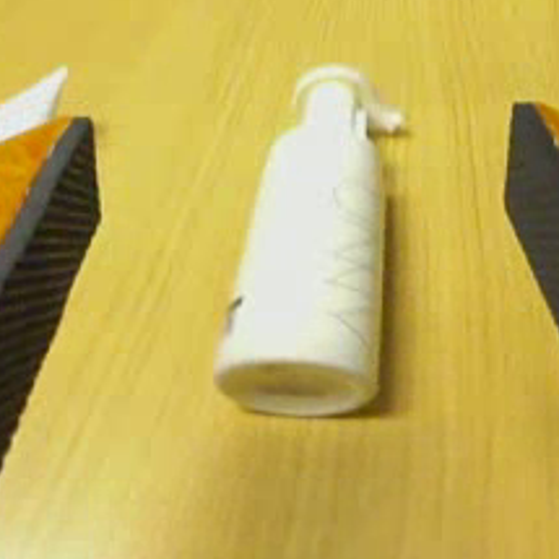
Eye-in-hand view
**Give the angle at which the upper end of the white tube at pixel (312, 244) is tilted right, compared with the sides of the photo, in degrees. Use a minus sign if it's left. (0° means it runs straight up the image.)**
8

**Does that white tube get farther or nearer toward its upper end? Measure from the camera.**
Farther

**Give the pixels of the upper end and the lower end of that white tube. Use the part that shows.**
(335, 67) and (286, 415)

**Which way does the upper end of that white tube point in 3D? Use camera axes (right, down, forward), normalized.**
(0.11, -0.70, 0.71)

